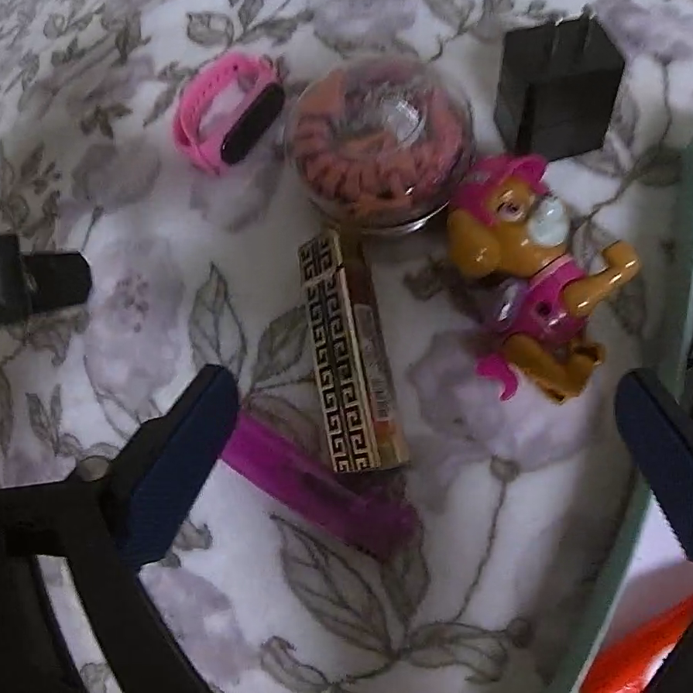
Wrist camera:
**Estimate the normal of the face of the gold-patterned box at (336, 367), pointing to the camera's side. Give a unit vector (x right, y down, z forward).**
(-0.68, -0.06, -0.73)

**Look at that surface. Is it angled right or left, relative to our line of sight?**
Left.

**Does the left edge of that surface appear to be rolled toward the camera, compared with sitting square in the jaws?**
No.

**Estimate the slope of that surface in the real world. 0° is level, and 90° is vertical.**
29 degrees.

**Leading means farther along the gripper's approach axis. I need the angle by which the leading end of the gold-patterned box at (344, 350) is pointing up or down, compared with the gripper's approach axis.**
50 degrees up.

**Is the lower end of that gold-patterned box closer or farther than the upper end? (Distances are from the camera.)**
Closer.

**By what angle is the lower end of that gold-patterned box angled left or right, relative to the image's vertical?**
10 degrees right.

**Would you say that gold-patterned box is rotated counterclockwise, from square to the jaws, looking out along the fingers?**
Yes.

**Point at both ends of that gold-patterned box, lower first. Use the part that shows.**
(368, 474) and (325, 225)

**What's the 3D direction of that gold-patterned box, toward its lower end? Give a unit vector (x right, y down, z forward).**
(0.16, 0.96, -0.22)

